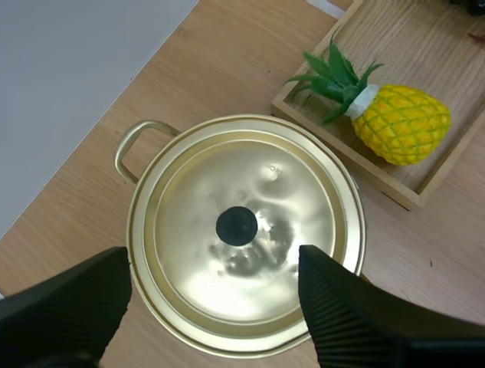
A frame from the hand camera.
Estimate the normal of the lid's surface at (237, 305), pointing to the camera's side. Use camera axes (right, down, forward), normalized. [-0.15, -0.17, -0.97]
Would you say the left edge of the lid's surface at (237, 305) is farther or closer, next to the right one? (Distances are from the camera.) Farther.
